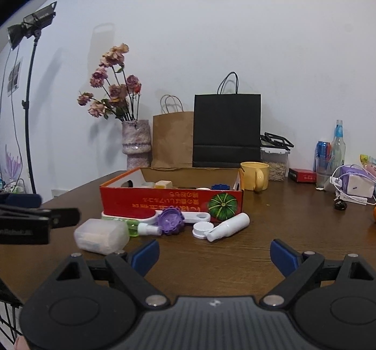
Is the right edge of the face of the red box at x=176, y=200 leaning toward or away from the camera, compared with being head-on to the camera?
Toward.
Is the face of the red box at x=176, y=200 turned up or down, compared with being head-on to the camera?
Down.
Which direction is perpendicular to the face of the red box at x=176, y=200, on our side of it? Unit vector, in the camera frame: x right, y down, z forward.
x=-0.21, y=0.22, z=-0.95
